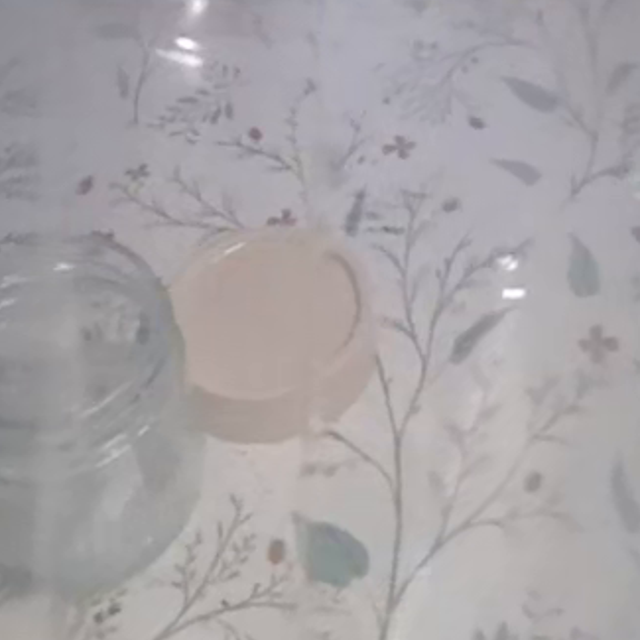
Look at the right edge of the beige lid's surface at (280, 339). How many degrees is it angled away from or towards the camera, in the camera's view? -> 9° away from the camera
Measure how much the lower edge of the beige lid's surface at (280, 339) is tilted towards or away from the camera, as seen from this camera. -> 8° away from the camera
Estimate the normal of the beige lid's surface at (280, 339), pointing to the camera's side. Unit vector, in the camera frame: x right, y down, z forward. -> (0.18, 0.12, -0.98)
